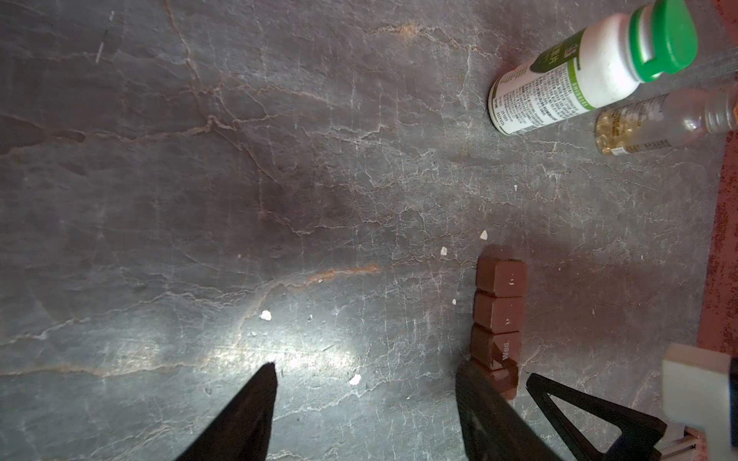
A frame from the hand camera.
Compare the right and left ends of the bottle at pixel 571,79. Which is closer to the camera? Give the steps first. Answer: Ends: right 695,23; left 490,116
Axis, left to right (right, down, forward): (0.51, -0.03, -0.86)
Result: The right end.
